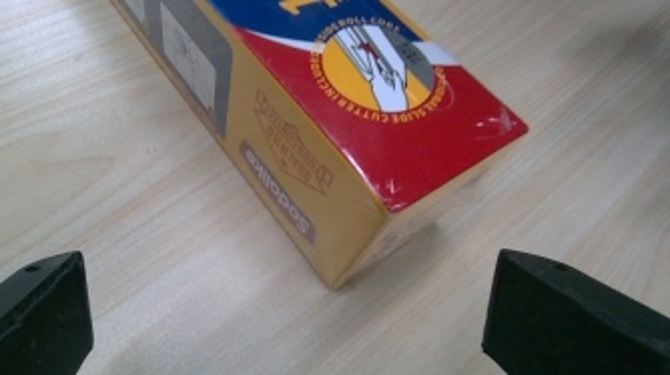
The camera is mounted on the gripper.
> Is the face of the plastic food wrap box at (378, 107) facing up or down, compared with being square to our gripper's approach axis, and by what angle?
Up by 41°.
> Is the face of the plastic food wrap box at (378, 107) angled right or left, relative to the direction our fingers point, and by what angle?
Right by 8°.
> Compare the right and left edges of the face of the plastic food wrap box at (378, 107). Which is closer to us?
Left.
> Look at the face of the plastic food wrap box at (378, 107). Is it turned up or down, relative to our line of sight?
Up.
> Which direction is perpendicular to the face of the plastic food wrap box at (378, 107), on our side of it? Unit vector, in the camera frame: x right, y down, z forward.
[0.28, -0.51, -0.81]
